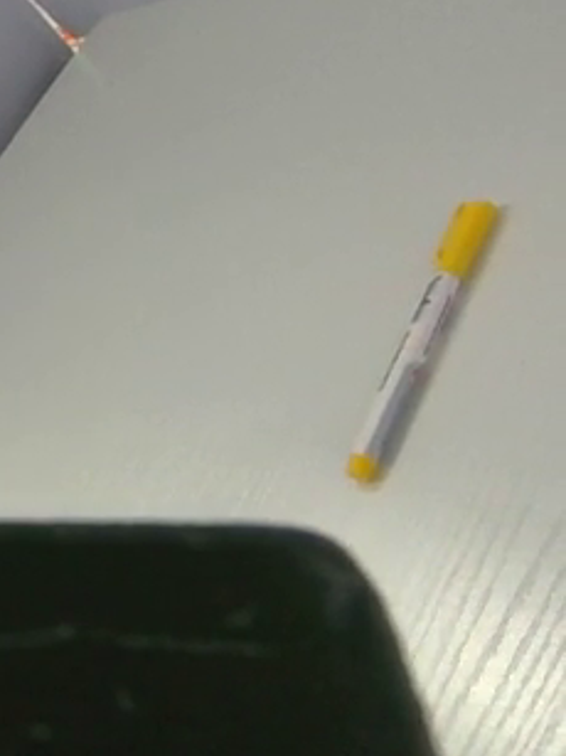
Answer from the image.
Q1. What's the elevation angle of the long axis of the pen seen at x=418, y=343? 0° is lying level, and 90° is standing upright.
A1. 0 degrees

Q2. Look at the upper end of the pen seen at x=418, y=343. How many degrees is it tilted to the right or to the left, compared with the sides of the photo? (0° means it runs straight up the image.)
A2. right by 25 degrees

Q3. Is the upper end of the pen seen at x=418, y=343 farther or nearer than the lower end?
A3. farther

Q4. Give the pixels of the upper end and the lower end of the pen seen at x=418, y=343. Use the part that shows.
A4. x=483, y=201 and x=355, y=480

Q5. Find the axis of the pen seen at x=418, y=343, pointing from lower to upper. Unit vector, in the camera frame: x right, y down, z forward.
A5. (0.39, -0.82, 0.43)

